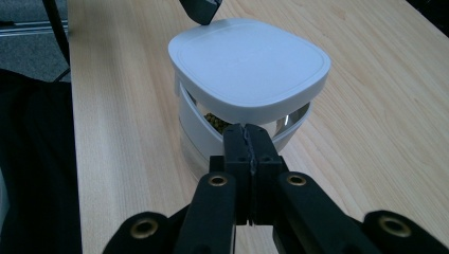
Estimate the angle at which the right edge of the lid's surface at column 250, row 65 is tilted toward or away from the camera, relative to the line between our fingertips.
2 deg away

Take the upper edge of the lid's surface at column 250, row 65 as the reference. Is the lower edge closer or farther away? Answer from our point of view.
closer

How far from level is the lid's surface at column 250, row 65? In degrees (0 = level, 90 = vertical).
7 deg

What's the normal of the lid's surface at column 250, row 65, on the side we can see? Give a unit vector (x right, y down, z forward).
(0.05, -0.55, -0.84)

